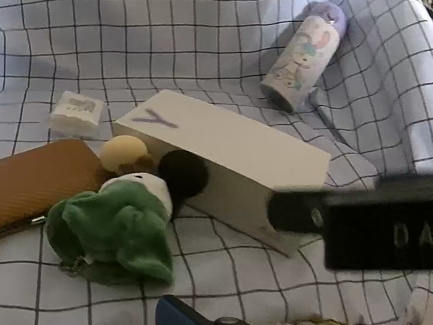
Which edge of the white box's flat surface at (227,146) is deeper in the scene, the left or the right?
right
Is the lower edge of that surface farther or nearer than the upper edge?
nearer
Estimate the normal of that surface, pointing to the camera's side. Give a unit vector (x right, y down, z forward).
x=0.19, y=-0.80, z=-0.57
